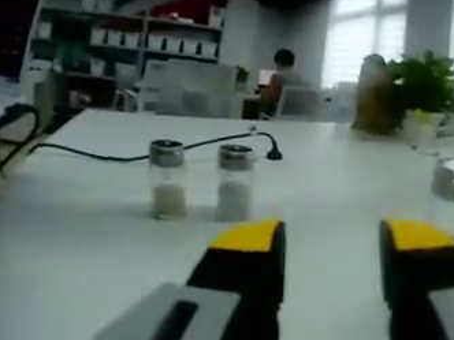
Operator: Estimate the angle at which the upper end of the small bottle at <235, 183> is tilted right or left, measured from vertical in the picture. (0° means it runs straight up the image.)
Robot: Right by 1°
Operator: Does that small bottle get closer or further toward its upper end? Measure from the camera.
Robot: Closer
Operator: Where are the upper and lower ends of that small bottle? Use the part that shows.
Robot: <236, 146> and <235, 221>
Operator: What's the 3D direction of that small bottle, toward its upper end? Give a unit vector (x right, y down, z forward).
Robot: x=0.04, y=-0.93, z=-0.36
